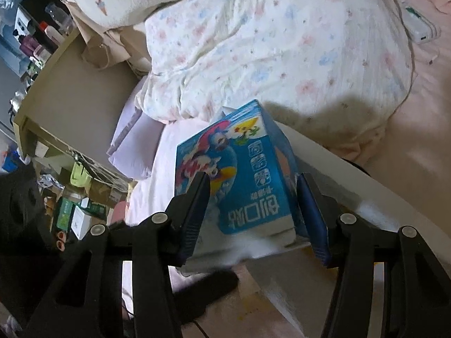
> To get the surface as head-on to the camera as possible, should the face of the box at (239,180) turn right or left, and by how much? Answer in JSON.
{"turn": "right", "degrees": 30}
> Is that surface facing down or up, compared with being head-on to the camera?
up
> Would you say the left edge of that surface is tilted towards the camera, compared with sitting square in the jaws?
no
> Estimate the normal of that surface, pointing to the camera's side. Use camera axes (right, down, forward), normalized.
(-0.50, -0.45, -0.74)
